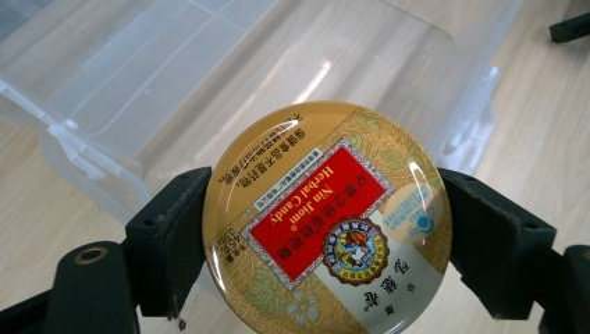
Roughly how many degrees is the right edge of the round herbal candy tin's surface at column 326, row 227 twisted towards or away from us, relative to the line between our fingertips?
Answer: 1 deg away
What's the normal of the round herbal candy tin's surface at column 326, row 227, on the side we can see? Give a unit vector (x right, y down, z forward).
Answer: x=0.02, y=-0.16, z=-0.99
